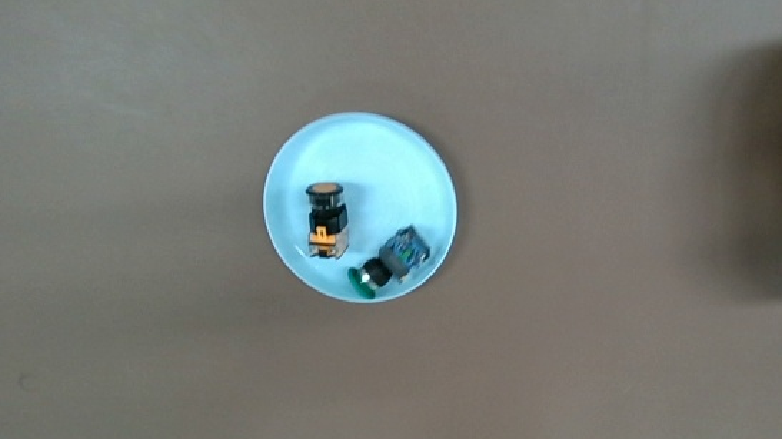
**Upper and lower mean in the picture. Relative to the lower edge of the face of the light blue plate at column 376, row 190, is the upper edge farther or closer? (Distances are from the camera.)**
closer

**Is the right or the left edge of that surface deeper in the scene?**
the left edge

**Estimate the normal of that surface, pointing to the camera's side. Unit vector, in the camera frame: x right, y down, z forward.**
[-0.13, 0.25, -0.96]

